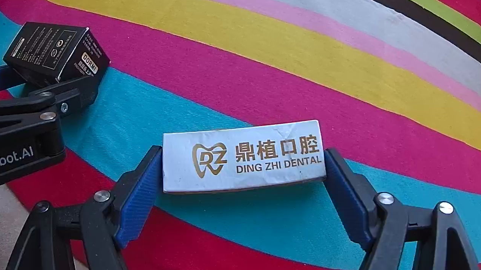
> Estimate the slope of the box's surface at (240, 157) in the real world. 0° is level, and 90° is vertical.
3°.
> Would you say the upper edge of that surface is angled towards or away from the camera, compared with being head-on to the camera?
Away from the camera.
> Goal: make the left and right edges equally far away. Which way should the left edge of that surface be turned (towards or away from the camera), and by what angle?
0°.
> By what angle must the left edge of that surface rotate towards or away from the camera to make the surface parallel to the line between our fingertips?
0°.
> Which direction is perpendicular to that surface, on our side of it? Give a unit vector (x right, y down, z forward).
x=0.00, y=-0.28, z=-0.96
